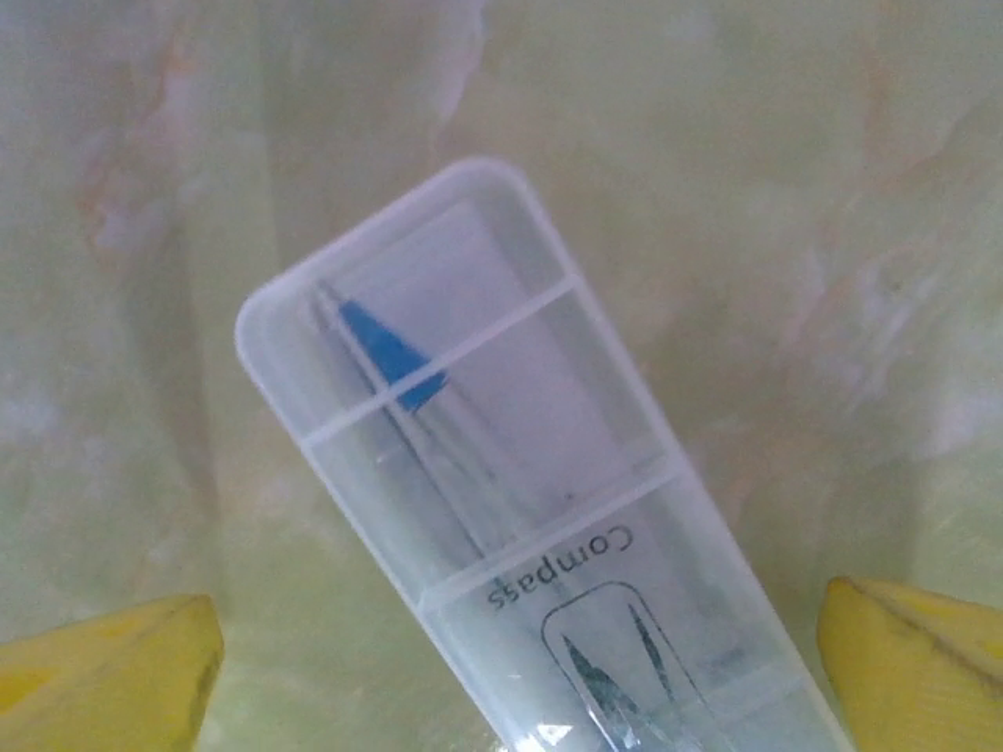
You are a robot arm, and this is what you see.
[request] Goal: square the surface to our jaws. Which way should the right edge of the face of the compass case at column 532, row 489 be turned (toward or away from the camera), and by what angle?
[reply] Turn it away from the camera by 1°.
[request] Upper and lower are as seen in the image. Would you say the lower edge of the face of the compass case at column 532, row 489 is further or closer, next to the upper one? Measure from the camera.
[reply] Further.
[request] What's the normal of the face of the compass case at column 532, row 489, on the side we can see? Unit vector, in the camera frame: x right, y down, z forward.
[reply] [-0.02, 0.16, -0.99]
